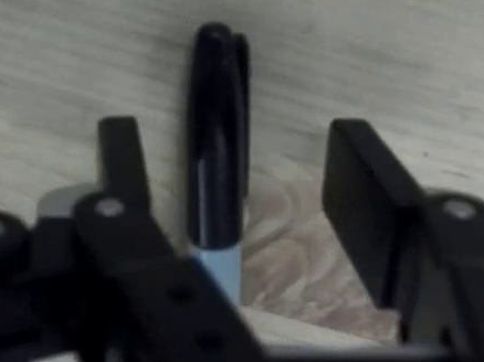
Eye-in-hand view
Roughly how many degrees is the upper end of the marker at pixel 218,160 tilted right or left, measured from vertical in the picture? 0°
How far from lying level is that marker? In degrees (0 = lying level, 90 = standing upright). 1°
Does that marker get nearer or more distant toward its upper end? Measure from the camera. nearer
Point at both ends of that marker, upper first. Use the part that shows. 218,23 and 218,302
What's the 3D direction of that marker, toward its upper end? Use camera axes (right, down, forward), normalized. x=0.02, y=-0.89, z=-0.46
